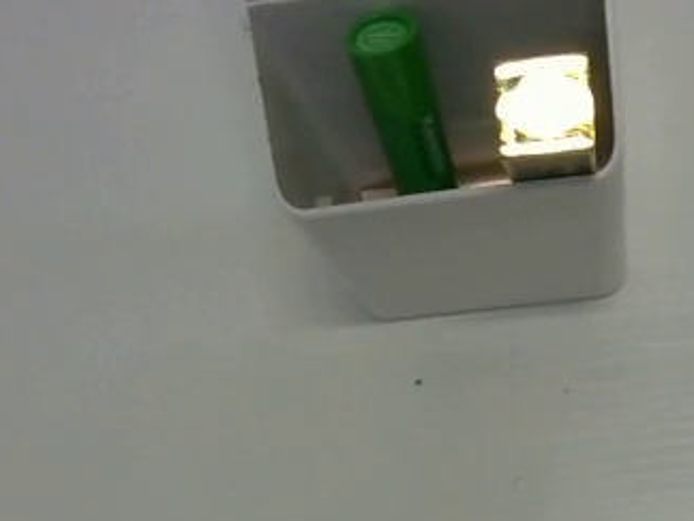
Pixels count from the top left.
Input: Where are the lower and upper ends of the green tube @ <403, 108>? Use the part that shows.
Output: <427, 195> and <378, 14>
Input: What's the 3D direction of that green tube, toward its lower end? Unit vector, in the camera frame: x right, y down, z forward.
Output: x=0.28, y=0.74, z=0.61
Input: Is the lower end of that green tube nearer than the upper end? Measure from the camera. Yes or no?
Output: no
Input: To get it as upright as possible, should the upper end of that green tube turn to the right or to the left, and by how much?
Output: turn it 8 degrees left
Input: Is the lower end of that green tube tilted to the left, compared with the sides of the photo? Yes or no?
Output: no
